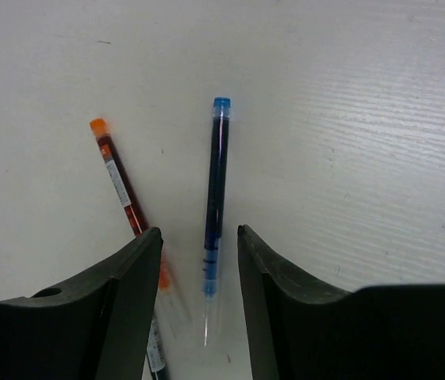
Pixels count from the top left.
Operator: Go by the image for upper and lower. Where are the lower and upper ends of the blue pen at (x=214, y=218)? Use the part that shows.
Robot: (x=207, y=345) and (x=221, y=97)
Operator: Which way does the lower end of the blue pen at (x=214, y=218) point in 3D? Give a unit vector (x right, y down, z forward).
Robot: [-0.06, 1.00, 0.07]
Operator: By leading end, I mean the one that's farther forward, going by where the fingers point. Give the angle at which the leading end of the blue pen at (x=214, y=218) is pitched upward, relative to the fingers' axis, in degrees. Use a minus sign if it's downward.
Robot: 44
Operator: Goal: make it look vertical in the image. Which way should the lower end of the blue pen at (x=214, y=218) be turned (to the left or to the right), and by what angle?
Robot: turn it to the right by 3 degrees
